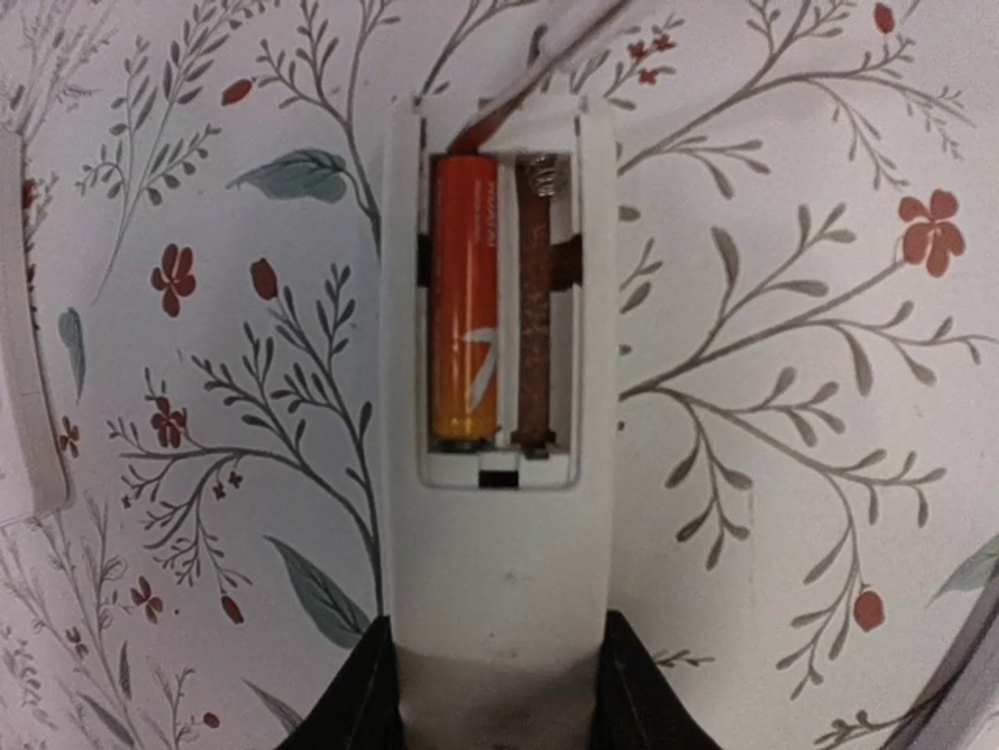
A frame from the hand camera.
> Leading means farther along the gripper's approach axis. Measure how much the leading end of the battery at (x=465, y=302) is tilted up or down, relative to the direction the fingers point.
Up by 66 degrees.
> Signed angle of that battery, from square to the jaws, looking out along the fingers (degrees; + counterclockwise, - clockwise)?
-2
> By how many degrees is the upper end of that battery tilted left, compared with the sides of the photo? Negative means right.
-1
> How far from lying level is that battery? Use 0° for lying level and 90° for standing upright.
1 degree.
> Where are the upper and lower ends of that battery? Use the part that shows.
(x=469, y=155) and (x=462, y=449)
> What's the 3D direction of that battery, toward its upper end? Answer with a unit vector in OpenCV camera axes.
x=0.02, y=-1.00, z=-0.05
